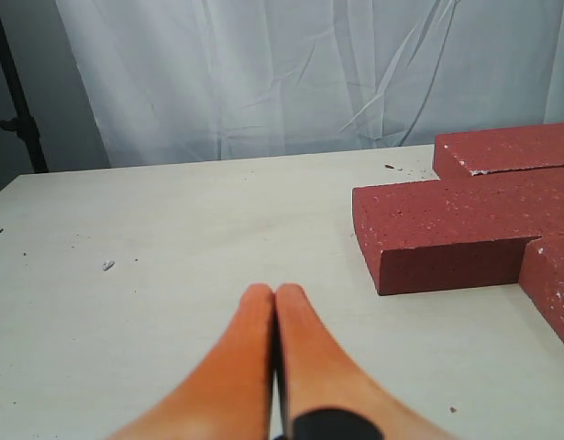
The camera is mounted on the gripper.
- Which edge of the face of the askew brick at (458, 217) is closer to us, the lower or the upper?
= lower
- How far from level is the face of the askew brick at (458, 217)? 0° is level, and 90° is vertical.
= 1 degree
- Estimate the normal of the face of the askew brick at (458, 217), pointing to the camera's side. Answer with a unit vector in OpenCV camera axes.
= x=-0.06, y=-0.85, z=-0.52
